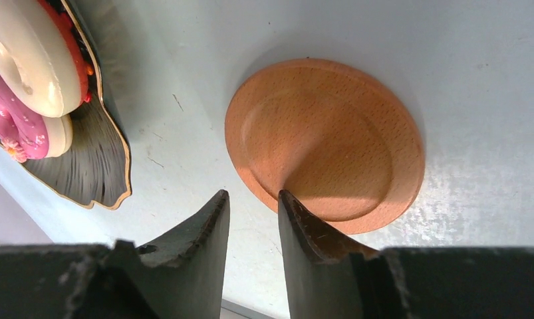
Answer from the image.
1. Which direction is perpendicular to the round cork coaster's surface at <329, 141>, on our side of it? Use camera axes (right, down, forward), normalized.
(-0.47, 0.52, -0.71)
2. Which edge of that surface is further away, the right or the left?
left
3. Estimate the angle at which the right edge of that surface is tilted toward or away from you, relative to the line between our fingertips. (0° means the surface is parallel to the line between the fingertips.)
toward by 30 deg
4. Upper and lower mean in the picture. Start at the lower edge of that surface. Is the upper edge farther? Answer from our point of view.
nope
